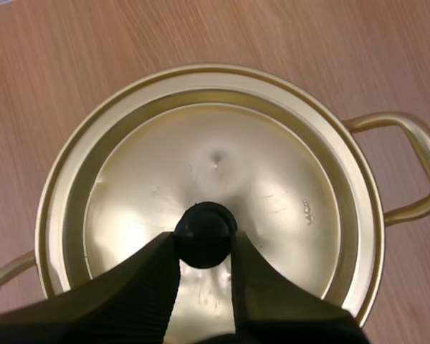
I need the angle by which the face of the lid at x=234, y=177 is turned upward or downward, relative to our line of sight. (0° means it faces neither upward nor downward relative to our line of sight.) Upward by 3 deg
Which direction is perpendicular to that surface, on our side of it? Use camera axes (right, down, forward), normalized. x=-0.13, y=-0.07, z=-0.99
